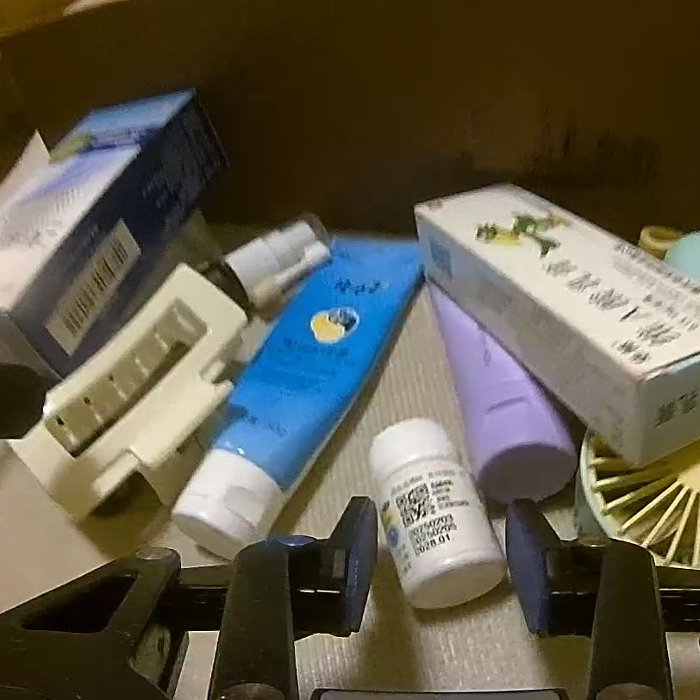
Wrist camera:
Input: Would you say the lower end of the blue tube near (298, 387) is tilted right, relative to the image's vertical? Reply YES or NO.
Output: NO
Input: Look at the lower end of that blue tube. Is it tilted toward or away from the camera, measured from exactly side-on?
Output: toward
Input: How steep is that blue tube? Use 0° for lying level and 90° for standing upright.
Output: 10°
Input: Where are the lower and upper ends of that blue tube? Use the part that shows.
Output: (205, 547) and (396, 229)
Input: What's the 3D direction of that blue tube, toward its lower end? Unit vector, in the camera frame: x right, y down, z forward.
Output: [-0.36, 0.64, -0.68]
